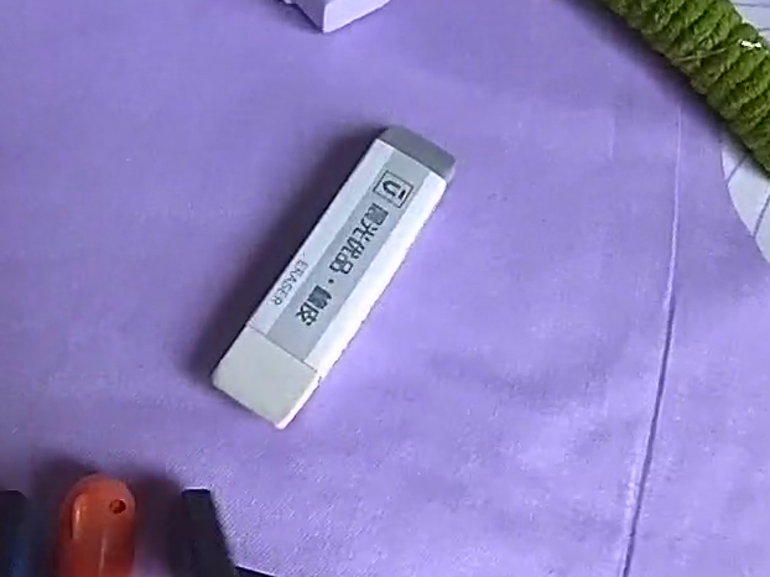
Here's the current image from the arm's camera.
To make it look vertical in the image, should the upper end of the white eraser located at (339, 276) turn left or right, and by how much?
turn it left by 32°

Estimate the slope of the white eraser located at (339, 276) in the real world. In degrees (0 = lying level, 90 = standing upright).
2°

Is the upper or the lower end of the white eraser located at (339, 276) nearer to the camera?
lower

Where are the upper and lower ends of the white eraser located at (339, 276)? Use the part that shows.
(424, 137) and (249, 413)

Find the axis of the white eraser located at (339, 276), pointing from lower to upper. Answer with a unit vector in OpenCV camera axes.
x=0.50, y=-0.80, z=0.34

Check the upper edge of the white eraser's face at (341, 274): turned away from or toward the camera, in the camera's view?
away

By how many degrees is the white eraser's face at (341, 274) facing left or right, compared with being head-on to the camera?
right by 8°

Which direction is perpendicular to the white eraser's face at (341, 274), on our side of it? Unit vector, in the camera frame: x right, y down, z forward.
x=0.18, y=-0.30, z=-0.94

